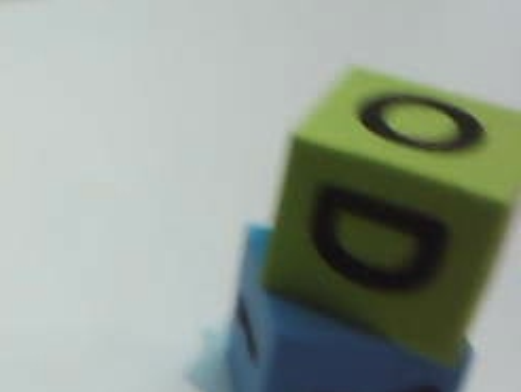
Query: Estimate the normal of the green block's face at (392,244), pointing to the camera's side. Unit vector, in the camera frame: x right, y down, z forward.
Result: x=-0.35, y=0.44, z=-0.83
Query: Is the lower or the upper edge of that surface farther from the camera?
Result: Lower
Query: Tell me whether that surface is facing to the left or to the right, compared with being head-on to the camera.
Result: Left
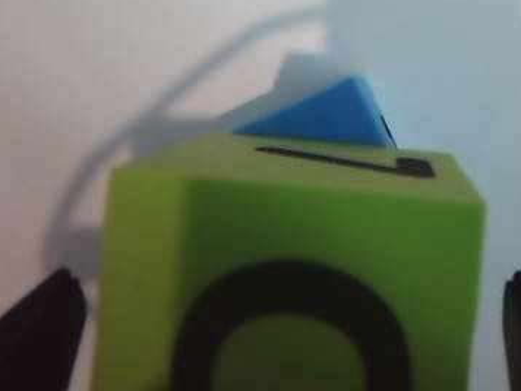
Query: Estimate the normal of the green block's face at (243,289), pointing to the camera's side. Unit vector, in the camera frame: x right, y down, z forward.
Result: x=-0.21, y=0.22, z=-0.95
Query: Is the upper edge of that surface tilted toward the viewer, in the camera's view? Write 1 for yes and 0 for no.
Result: 1
